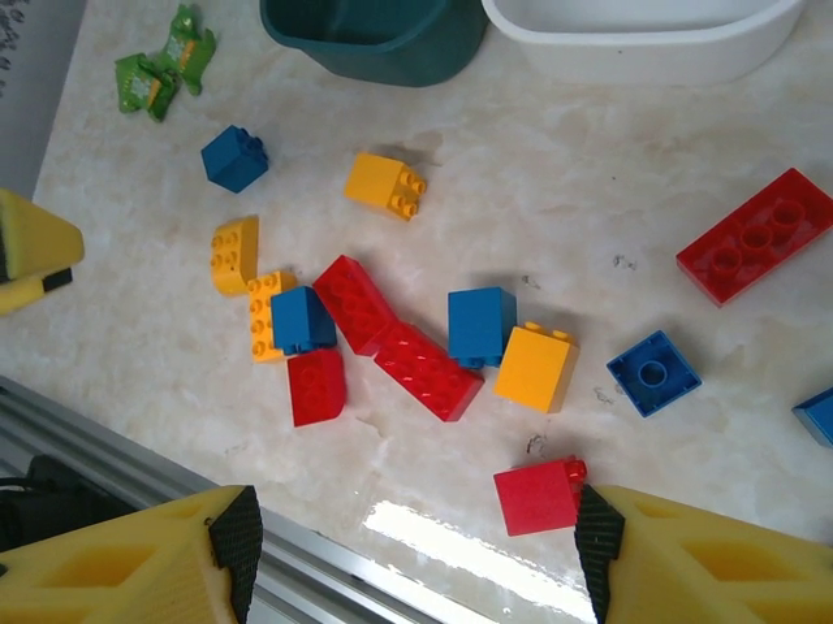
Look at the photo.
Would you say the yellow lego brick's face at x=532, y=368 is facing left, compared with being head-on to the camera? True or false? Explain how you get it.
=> Normal (right, down, forward): x=-0.46, y=-0.14, z=-0.88
Result: True.
